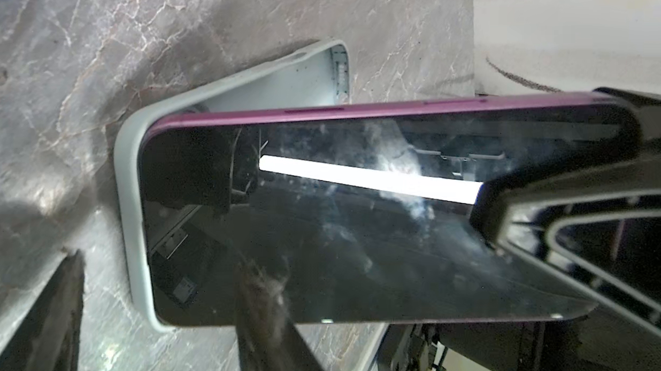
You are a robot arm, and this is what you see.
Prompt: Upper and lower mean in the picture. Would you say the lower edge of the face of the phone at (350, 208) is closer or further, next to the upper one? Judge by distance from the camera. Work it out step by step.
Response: Normal (right, down, forward): [0.38, 0.45, -0.81]
Result: further

